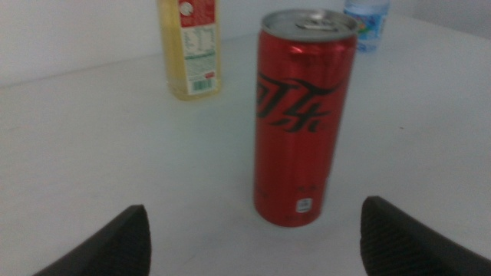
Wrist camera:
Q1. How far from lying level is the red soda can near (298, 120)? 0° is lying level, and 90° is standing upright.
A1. 86 degrees

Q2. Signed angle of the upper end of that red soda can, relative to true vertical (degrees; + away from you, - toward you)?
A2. -4

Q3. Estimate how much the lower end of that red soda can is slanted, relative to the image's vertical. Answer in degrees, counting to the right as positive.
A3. -7

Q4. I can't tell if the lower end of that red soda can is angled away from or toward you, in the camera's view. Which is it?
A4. away

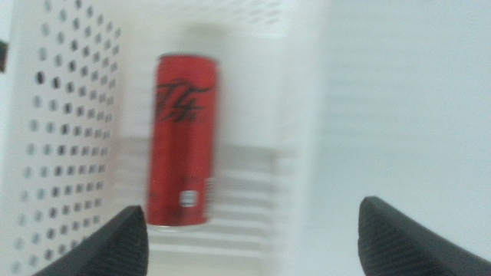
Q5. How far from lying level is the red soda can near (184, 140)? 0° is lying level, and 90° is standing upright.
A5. 2 degrees

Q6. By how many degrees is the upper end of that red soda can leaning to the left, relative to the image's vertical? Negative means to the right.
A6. -6

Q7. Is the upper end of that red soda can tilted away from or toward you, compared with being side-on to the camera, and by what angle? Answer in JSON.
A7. {"direction": "away", "degrees": 2}

